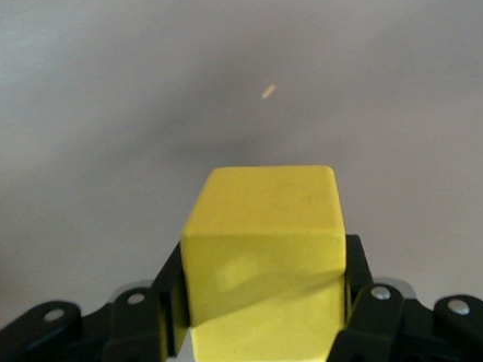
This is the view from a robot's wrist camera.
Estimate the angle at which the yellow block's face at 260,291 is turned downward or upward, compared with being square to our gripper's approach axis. 5 deg downward
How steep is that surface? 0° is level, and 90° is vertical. 10 deg
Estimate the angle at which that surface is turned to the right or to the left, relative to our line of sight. 8 deg to the left
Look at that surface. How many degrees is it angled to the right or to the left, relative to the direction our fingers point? 2 deg to the left
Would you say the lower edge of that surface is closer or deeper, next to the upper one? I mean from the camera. deeper
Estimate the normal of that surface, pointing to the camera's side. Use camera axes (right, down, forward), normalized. [-0.16, 0.38, -0.91]
